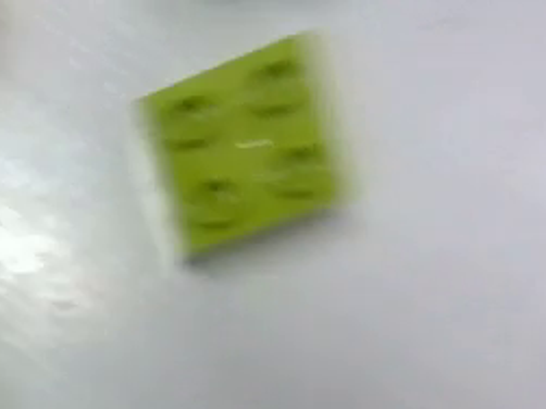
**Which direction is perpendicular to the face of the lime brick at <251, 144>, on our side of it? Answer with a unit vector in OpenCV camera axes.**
[0.12, -0.12, -0.99]

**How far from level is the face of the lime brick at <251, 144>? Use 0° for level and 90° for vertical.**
2 degrees

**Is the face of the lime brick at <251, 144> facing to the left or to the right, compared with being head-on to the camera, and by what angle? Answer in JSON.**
{"direction": "right", "degrees": 6}

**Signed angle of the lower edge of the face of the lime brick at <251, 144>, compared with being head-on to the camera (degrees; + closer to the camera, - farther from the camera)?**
10

